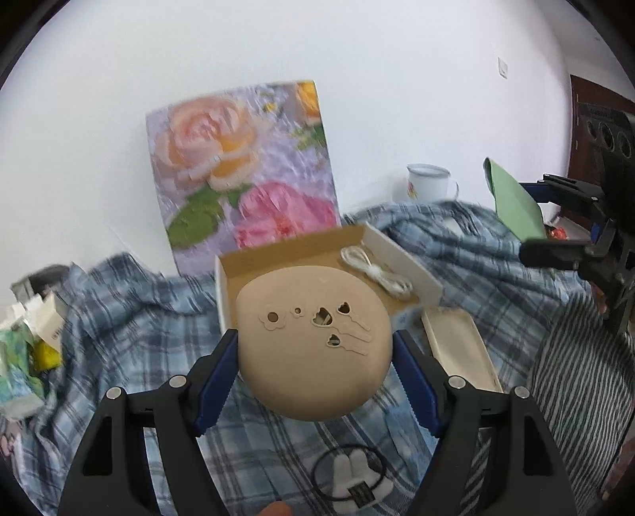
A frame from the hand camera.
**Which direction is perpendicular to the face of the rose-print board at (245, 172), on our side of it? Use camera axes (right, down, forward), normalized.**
[0.34, 0.22, -0.91]

